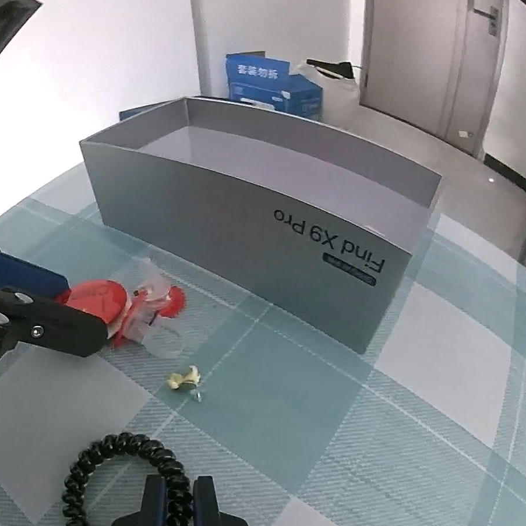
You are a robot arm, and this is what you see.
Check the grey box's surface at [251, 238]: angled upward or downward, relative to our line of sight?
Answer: down
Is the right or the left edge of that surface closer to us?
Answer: right
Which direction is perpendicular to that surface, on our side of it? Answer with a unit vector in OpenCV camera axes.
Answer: [-0.52, 0.53, -0.67]
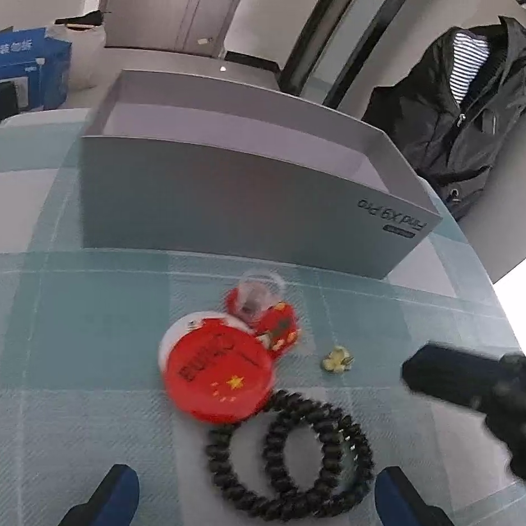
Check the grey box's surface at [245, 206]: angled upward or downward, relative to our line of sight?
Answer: down
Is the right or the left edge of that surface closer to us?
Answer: left
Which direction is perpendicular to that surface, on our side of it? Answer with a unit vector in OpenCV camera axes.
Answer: [0.14, 0.76, -0.63]
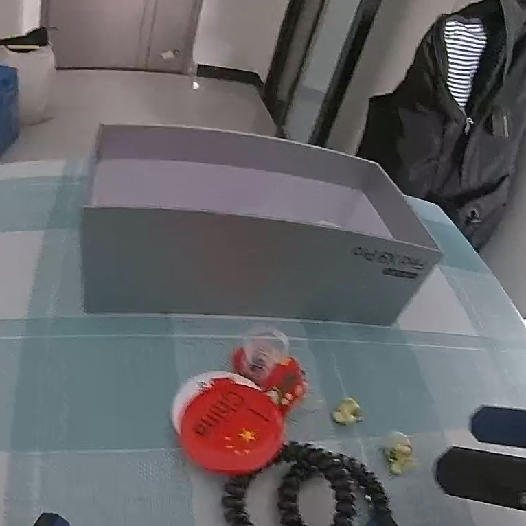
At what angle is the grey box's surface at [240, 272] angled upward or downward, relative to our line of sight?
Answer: 43° down
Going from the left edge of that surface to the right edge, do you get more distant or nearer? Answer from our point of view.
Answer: more distant
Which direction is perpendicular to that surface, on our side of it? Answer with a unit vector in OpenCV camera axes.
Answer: [0.20, 0.66, -0.72]
